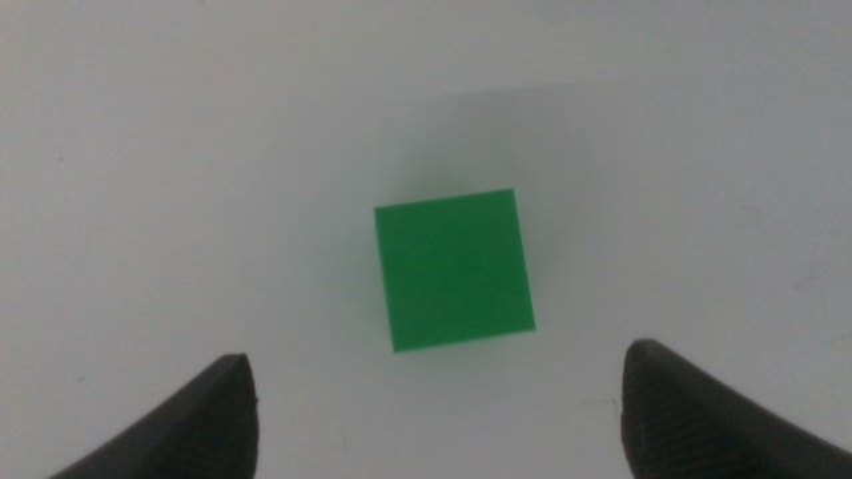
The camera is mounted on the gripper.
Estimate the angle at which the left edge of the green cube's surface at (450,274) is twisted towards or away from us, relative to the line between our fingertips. Towards us by 7 degrees
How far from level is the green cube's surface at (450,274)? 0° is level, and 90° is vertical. 3 degrees
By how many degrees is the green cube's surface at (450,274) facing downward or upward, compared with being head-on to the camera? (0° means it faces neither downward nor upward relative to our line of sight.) 0 degrees
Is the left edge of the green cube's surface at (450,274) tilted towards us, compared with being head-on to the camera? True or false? True
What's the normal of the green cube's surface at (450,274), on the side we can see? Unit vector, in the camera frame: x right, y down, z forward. x=0.10, y=-0.06, z=-0.99
